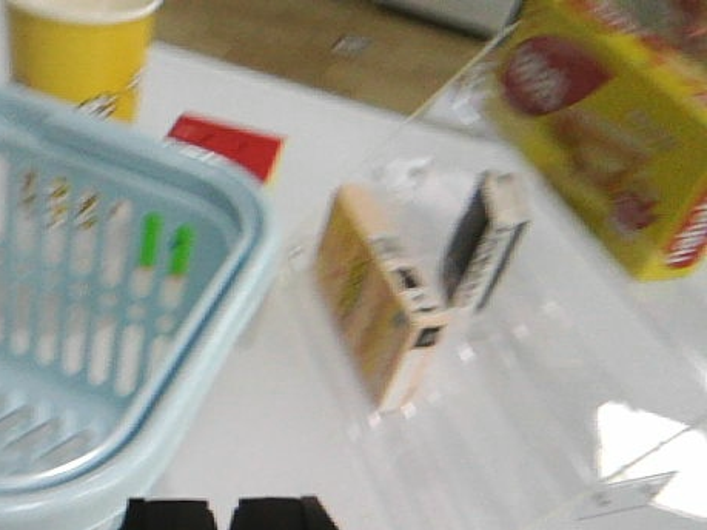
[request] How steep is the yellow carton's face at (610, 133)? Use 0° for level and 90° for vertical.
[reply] 89°.
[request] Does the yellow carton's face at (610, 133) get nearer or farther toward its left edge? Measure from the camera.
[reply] Farther.
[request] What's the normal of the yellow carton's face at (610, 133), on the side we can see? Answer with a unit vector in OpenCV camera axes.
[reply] [-0.89, 0.02, -0.45]
